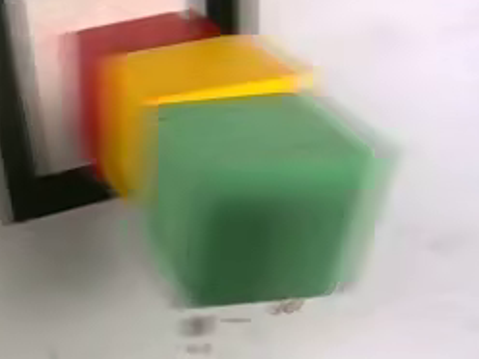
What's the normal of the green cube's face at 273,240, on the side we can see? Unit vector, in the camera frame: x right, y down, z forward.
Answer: (0.35, 0.44, -0.83)
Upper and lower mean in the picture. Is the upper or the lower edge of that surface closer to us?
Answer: Upper
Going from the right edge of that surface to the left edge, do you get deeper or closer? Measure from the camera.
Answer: Closer
